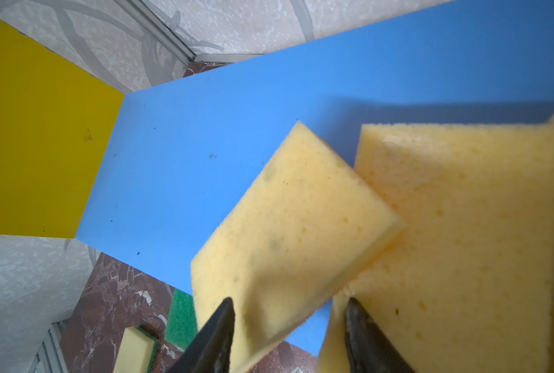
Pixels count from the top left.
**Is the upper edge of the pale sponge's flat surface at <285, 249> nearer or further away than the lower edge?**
Further away

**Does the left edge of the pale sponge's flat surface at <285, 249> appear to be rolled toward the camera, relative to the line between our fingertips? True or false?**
False

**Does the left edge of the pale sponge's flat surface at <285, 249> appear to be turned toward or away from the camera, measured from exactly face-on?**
Away

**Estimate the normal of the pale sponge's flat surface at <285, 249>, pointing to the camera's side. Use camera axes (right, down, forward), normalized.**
[-0.65, -0.37, -0.67]

